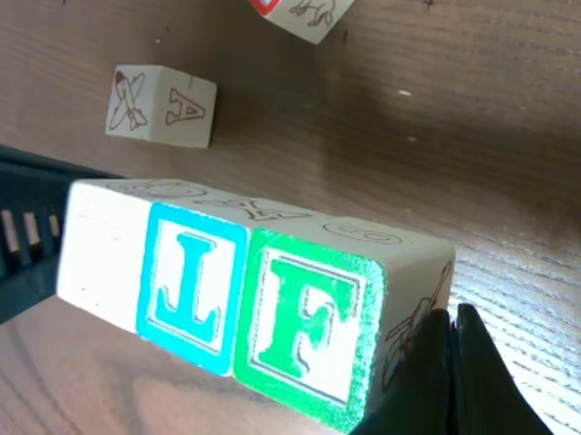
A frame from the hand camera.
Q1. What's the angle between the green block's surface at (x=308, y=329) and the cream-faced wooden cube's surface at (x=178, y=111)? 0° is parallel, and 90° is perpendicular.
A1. 90°

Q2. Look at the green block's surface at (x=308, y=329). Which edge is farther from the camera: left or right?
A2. left

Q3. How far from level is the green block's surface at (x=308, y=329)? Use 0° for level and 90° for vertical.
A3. 3°

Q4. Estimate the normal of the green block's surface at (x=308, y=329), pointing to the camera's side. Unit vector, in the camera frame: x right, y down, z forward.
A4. x=-0.62, y=0.03, z=-0.78

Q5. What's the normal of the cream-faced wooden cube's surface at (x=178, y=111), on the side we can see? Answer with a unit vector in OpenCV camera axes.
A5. x=0.77, y=0.15, z=-0.62

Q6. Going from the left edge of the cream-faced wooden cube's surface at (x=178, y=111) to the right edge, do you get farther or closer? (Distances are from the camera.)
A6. farther

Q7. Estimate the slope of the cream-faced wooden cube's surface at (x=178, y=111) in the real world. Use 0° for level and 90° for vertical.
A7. 88°

